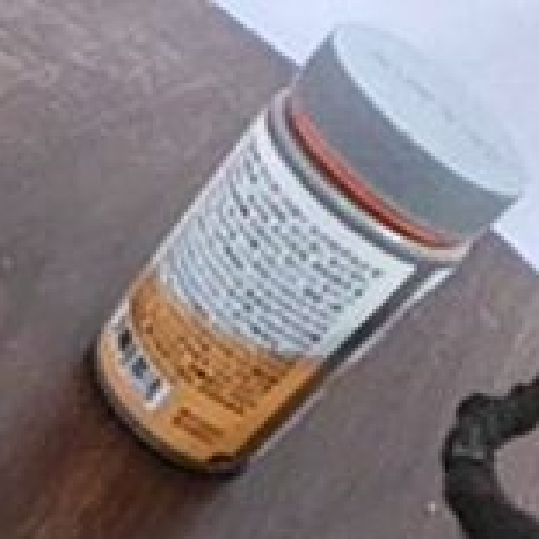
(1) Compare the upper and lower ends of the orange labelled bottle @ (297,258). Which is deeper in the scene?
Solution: Lower
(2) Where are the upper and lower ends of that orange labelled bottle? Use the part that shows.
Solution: (458,81) and (140,436)
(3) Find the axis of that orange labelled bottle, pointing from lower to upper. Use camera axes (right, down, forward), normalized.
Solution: (0.57, -0.67, -0.47)
